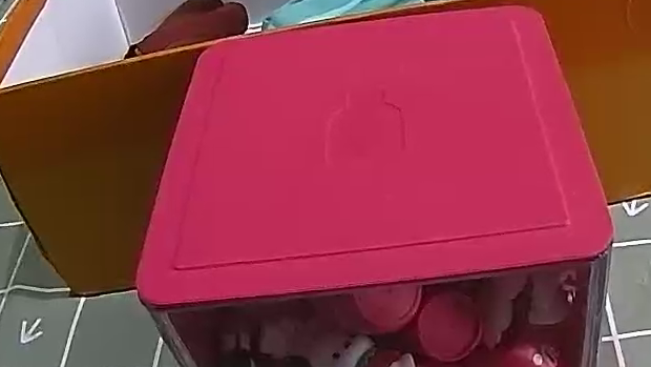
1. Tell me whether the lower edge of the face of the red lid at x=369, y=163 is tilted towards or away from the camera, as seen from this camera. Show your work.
Normal (right, down, forward): (-0.19, -0.73, -0.66)
Result: Towards
